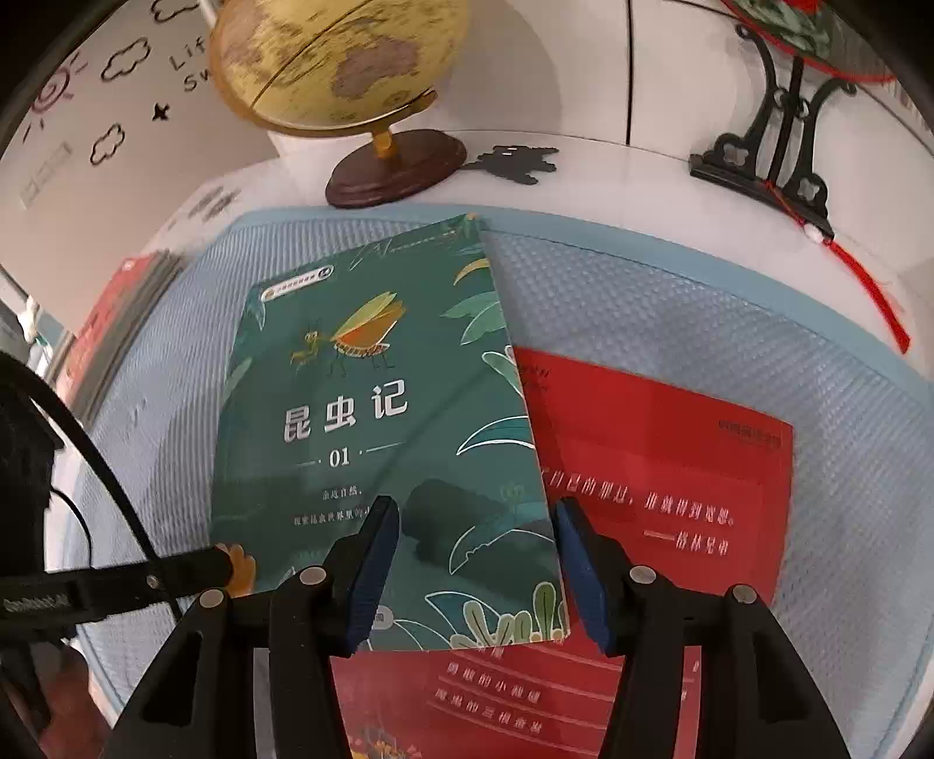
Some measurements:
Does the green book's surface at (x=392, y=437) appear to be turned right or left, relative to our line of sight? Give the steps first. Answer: Normal (right, down, forward): x=-0.23, y=-0.50, z=-0.83
Result: left
